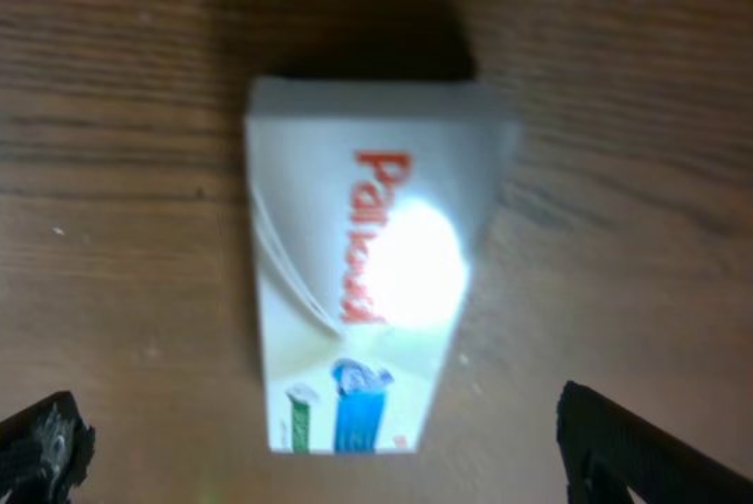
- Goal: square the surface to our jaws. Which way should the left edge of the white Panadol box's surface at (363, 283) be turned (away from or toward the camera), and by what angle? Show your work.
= Normal (right, down, forward): x=0.13, y=0.62, z=-0.77
Line between the fingertips: x=0.99, y=0.01, z=0.16
Result: Turn it 1° away from the camera
